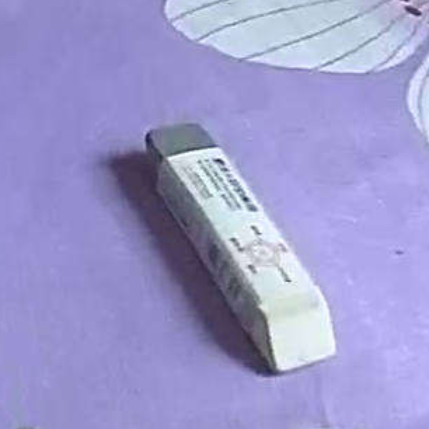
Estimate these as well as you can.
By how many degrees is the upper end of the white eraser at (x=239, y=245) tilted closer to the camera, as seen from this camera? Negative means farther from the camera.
-31
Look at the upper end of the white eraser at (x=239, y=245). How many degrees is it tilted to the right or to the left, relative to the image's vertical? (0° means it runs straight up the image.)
32° to the left
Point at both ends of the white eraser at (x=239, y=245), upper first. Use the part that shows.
(x=159, y=125) and (x=314, y=368)
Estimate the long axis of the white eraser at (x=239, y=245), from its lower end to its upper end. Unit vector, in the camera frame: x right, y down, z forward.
x=-0.46, y=-0.71, z=0.54
